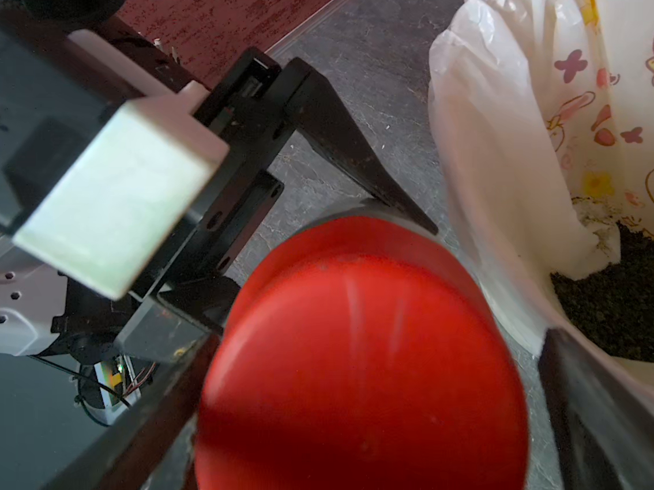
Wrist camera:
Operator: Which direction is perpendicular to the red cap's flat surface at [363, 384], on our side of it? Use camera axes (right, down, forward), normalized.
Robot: [-0.06, 0.24, -0.97]
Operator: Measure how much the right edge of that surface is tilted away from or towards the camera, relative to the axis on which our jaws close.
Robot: away from the camera by 4 deg
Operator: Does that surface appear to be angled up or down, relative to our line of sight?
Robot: down
